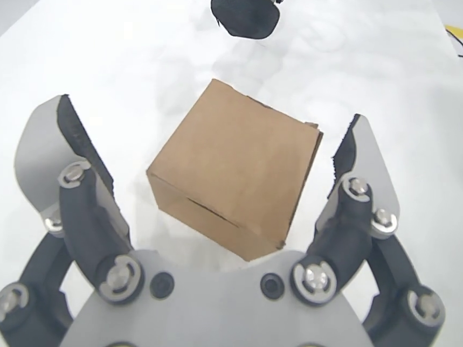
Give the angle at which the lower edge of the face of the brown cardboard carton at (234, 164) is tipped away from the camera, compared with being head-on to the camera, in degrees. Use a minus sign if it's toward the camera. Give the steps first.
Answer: Normal (right, down, forward): x=0.09, y=-0.30, z=-0.95
Result: -20
